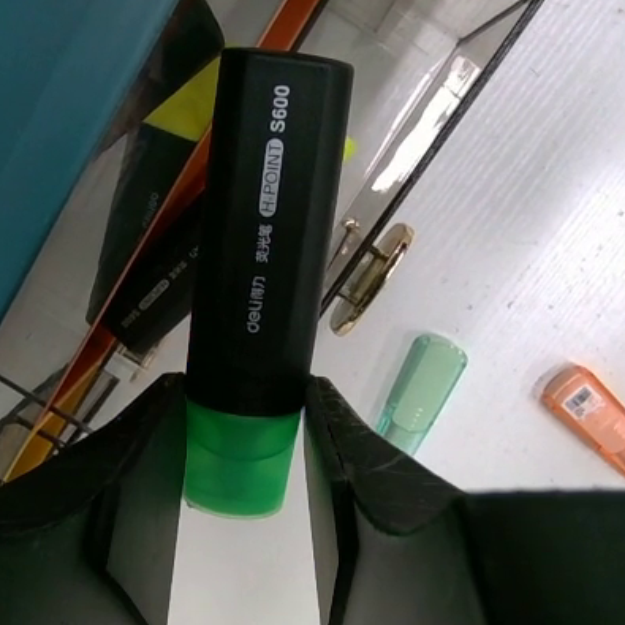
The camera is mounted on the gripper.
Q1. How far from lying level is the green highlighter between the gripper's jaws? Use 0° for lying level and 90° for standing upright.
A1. 8°

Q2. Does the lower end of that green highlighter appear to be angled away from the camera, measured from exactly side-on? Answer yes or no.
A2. yes

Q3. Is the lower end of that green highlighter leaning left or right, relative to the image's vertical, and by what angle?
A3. left by 8°

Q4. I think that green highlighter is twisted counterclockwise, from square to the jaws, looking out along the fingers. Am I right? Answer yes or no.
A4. no

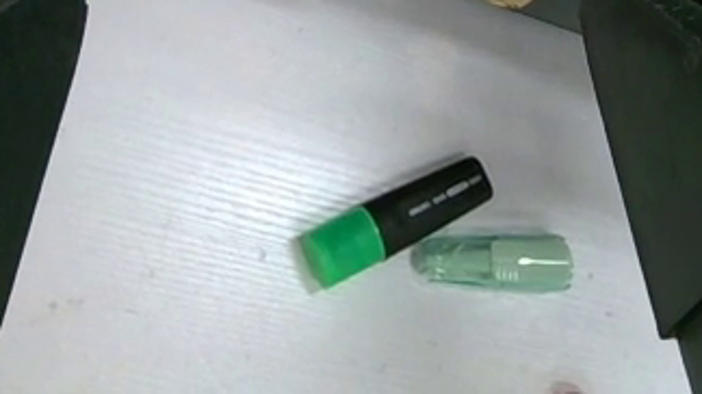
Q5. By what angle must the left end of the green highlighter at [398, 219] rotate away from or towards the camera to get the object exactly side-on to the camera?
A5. turn it away from the camera by 30°

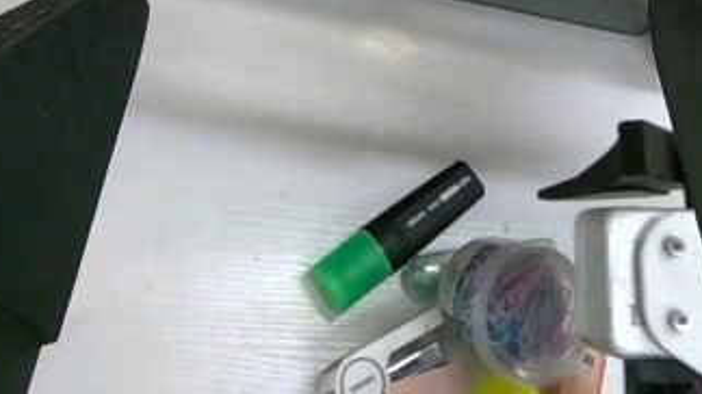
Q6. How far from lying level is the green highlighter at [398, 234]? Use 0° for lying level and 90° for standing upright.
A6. 3°

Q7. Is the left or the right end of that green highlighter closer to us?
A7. the left end

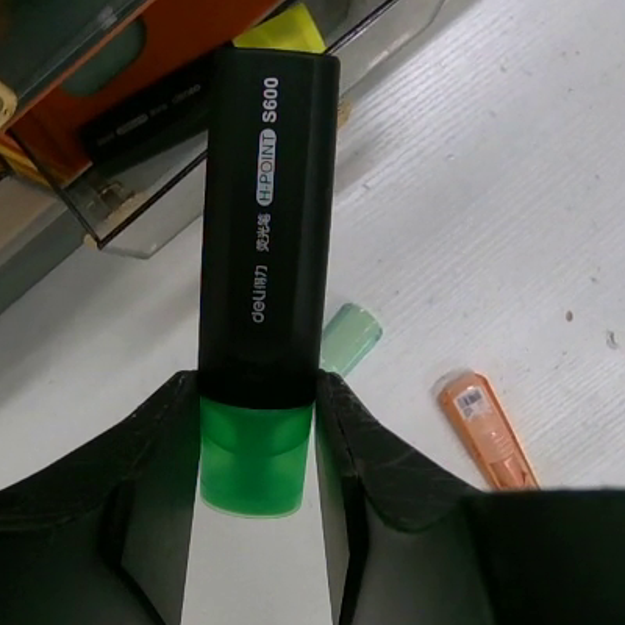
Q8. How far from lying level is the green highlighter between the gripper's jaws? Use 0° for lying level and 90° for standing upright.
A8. 18°

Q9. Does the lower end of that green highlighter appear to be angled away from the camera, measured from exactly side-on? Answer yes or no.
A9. yes

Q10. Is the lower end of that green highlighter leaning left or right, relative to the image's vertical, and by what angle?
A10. left by 2°

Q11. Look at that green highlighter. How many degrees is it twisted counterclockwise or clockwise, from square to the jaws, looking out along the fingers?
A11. clockwise by 3°

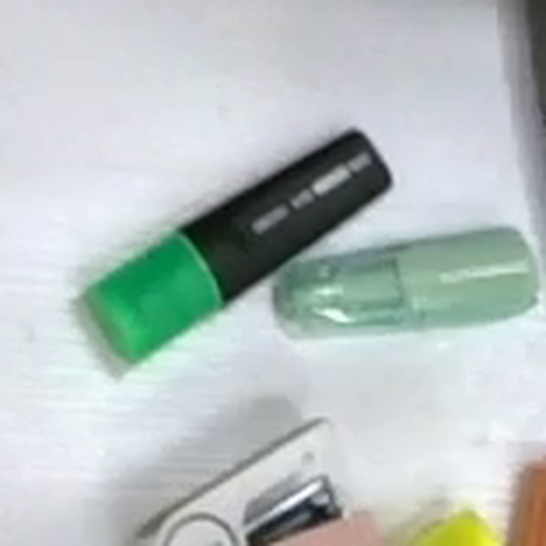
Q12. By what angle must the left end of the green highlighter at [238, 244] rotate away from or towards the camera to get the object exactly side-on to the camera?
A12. turn it away from the camera by 24°

